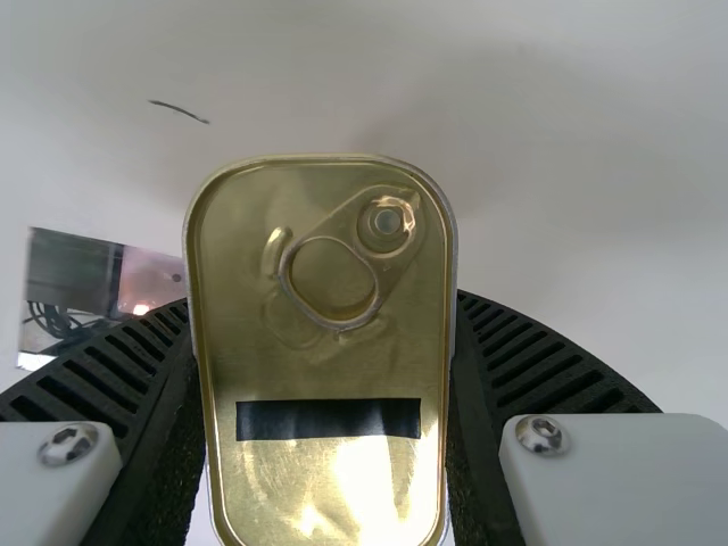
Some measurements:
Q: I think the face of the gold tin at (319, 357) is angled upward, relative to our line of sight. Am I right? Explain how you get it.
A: Normal (right, down, forward): [0.01, 0.13, -0.99]
Result: no
